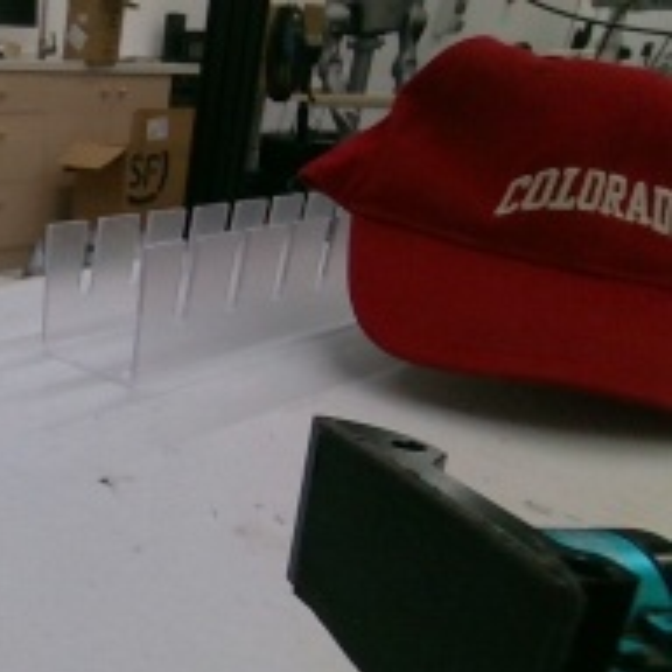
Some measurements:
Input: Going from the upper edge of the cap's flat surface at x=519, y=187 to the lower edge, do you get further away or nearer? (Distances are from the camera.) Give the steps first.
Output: Normal (right, down, forward): x=-0.02, y=-0.16, z=-0.99
Result: nearer
